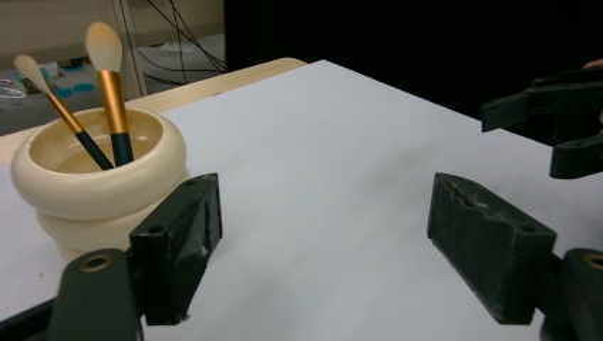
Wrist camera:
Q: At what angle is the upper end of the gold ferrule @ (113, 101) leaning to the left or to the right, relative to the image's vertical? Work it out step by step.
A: Ends: upper (106, 70); lower (120, 132)
Result: Left by 12 degrees
